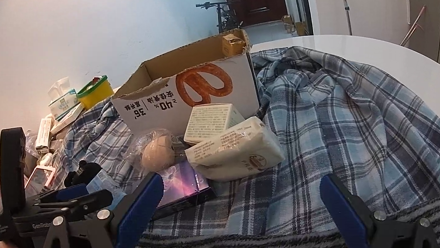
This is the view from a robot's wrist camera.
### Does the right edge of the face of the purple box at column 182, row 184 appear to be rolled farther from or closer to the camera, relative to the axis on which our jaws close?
closer

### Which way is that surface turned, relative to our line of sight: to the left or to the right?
left

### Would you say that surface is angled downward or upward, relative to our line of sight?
up

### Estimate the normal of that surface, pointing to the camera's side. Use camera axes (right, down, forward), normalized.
(-0.32, -0.73, -0.60)

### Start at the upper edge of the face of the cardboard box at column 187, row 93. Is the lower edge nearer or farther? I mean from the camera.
farther

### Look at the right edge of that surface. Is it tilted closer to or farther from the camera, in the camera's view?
closer

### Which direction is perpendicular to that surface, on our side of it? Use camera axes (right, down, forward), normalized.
(-0.11, 0.63, -0.77)

